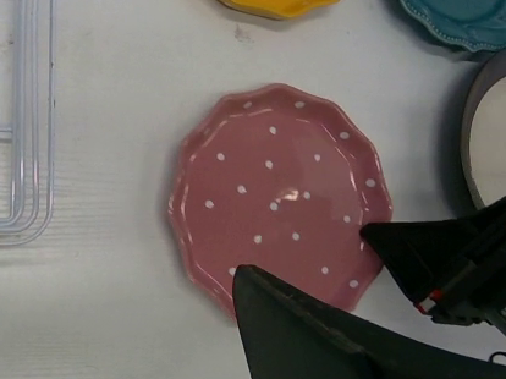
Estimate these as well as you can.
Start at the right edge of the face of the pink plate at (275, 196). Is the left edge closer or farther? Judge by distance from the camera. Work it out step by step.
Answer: Normal (right, down, forward): (0.48, -0.11, -0.87)
Result: closer
